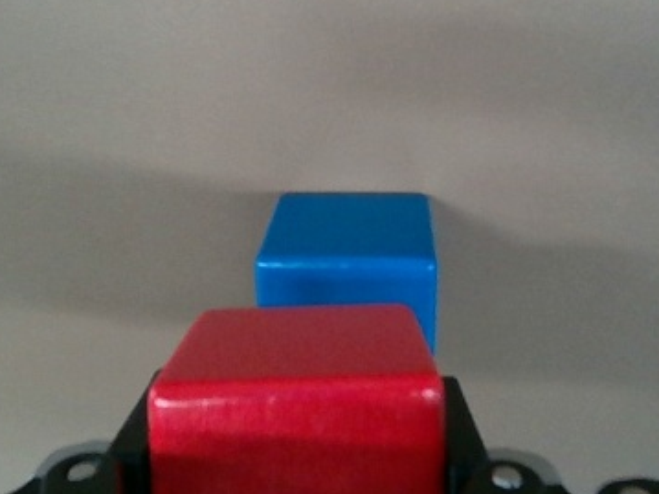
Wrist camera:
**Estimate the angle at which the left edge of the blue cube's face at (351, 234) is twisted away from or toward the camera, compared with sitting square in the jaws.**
0 degrees

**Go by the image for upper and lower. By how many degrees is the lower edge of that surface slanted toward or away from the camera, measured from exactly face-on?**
toward by 63 degrees

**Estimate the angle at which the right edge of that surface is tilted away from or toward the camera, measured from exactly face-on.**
toward by 2 degrees

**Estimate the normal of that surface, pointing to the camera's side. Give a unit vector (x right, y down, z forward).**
[-0.03, -0.88, -0.47]

